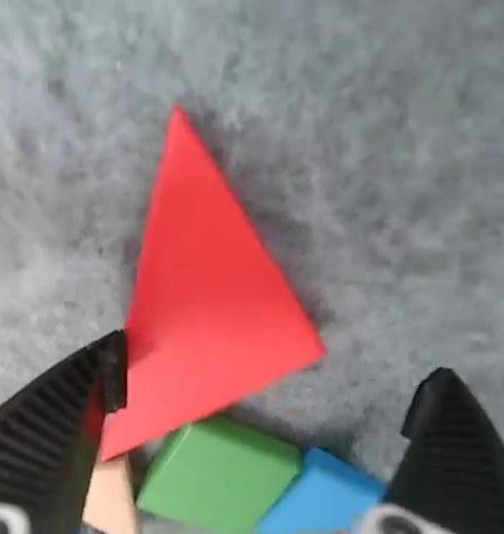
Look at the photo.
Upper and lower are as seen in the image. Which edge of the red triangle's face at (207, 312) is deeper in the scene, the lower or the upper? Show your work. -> Normal (right, down, forward): x=0.05, y=0.39, z=-0.92
Result: The lower edge
